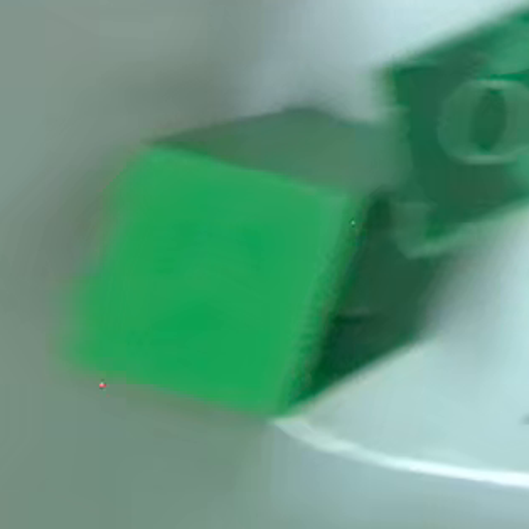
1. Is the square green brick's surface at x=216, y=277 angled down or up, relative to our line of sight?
down
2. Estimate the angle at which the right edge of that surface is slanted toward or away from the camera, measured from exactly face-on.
toward by 43 degrees
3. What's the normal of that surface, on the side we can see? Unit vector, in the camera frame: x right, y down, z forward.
[-0.65, 0.17, -0.74]
